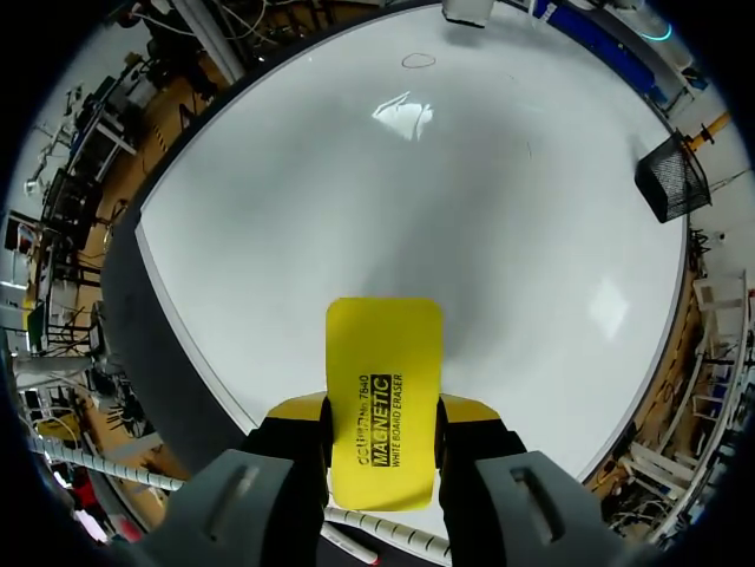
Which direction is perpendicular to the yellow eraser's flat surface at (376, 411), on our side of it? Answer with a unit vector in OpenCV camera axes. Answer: x=0.00, y=-0.23, z=-0.97
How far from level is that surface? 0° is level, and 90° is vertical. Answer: 7 degrees.
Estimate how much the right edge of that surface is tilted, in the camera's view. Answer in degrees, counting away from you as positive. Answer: 0
